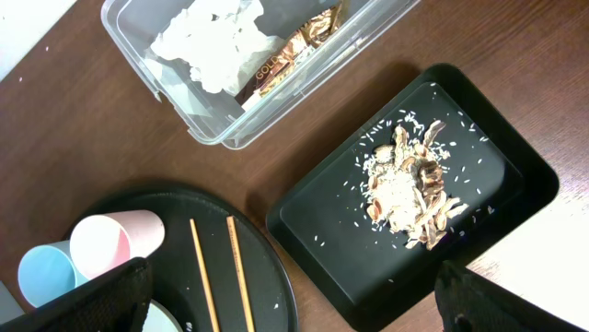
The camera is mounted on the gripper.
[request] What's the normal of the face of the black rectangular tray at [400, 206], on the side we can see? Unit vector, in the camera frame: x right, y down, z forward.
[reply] (-0.14, 0.04, -0.99)
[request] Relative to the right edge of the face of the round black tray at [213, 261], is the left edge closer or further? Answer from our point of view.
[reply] further
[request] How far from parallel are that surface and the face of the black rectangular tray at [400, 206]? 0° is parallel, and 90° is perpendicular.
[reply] 1 degree
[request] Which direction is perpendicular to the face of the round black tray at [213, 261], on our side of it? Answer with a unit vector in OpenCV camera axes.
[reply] (-0.15, 0.06, -0.99)
